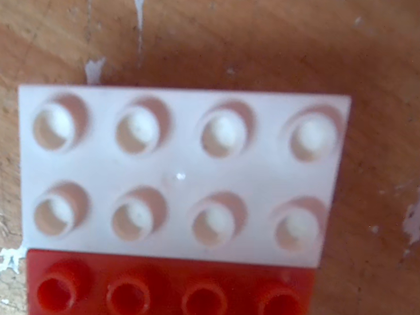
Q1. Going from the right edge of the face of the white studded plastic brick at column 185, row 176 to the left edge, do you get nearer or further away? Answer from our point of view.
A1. Nearer.

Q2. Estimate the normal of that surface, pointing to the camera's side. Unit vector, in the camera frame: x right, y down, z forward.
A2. (0.20, -0.02, -0.98)

